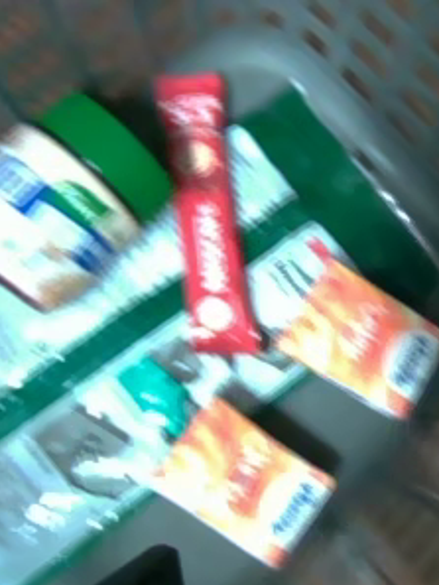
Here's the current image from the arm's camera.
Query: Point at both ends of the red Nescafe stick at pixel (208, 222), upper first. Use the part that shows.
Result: (187, 75) and (228, 357)
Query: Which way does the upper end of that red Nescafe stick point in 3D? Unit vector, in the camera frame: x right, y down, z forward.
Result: x=-0.13, y=-0.94, z=0.31
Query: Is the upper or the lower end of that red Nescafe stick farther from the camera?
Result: the upper end
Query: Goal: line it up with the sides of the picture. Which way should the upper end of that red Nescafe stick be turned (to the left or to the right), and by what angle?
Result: turn it to the right by 8°
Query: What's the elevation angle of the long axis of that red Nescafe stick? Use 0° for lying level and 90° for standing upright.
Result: 8°
